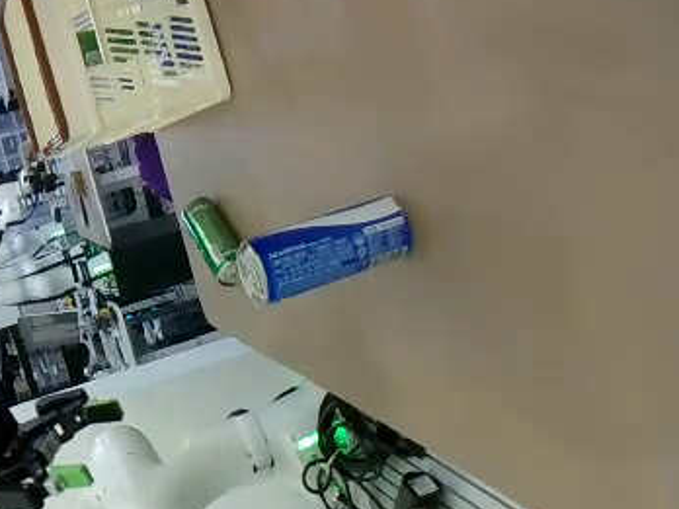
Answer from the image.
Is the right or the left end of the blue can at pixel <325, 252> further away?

the right end

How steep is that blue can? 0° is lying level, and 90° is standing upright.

84 degrees

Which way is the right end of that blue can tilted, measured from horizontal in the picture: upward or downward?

upward

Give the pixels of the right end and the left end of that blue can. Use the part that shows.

<409, 223> and <240, 280>

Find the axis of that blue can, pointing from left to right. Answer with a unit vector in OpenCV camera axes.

x=0.89, y=-0.30, z=0.35

